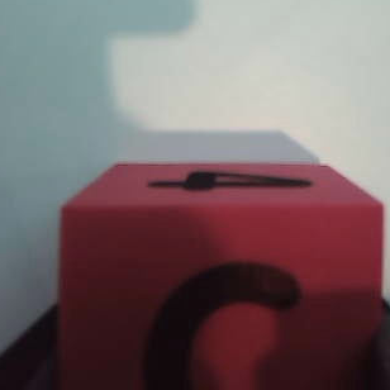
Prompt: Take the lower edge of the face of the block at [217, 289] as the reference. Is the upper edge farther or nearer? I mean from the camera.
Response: nearer

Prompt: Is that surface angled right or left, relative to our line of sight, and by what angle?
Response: 2 degrees right

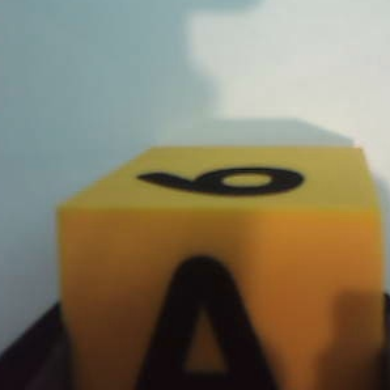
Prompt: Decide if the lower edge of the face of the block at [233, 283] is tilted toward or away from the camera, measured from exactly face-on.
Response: away

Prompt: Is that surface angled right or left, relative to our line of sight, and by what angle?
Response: 3 degrees left

